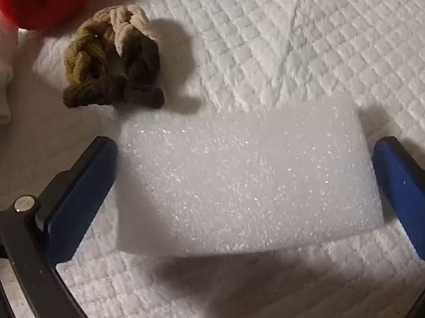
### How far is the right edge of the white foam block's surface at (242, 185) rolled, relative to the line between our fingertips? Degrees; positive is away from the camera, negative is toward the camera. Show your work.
Normal (right, down, forward): (-0.19, -0.20, -0.96)
Line between the fingertips: (0.99, 0.02, -0.11)
Result: -5

